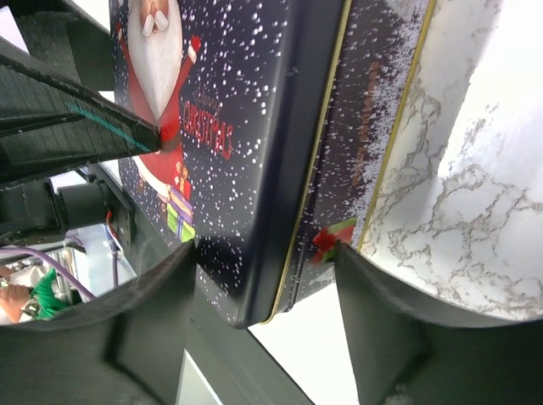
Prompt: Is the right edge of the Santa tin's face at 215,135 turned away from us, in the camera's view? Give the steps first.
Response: Normal (right, down, forward): x=-0.77, y=0.17, z=-0.61
Result: No

